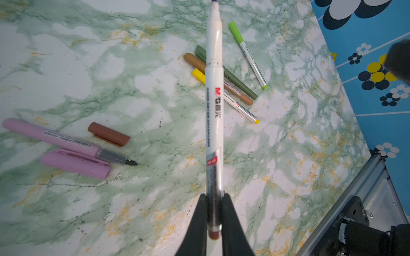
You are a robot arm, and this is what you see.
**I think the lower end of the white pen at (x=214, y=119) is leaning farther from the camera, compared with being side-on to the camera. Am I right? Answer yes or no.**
yes

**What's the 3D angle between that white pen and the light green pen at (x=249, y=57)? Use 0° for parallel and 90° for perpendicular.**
31°

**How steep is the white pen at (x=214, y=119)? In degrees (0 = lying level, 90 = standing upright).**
18°

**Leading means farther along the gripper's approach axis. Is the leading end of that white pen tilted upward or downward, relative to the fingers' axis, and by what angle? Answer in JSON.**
{"direction": "up", "degrees": 70}

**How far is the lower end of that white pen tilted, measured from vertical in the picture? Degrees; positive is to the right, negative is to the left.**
0

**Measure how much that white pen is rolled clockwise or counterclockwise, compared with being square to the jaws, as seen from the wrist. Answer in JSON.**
{"direction": "none", "degrees": 0}

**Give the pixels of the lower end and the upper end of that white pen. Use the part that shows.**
(x=214, y=239) and (x=214, y=0)

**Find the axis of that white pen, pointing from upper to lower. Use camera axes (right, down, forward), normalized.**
(0.01, 0.98, 0.18)

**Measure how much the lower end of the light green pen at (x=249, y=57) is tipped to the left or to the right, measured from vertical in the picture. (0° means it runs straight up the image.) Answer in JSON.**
{"direction": "right", "degrees": 28}

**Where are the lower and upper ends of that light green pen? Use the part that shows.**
(x=266, y=89) and (x=230, y=22)

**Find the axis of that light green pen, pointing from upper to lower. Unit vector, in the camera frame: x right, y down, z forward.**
(0.52, 0.85, 0.07)

